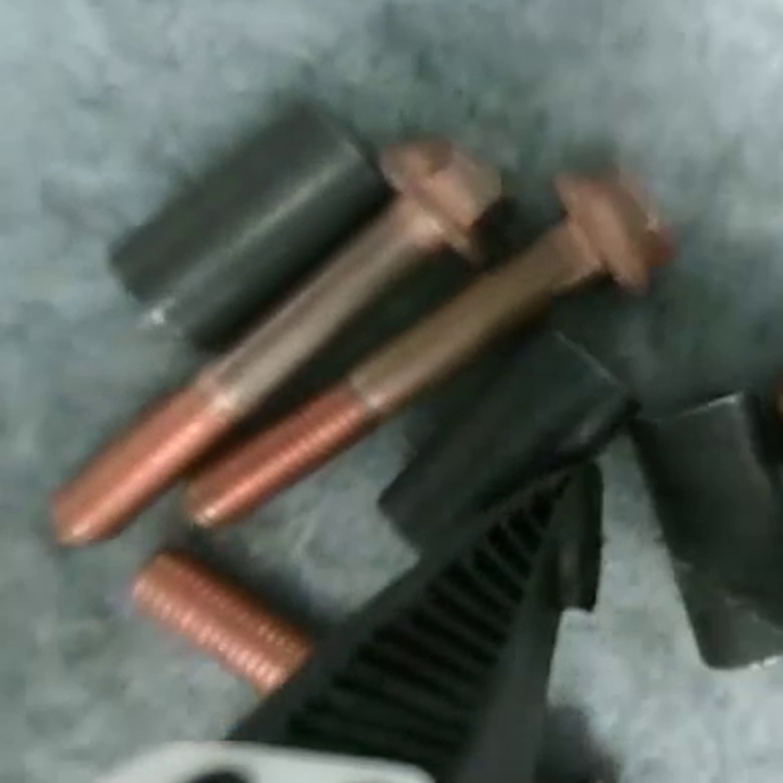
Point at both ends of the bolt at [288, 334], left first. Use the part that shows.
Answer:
[58, 540] and [483, 160]
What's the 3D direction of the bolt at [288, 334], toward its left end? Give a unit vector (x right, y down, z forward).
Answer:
(-0.69, 0.63, 0.35)
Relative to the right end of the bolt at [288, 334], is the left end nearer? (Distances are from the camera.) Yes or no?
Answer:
No
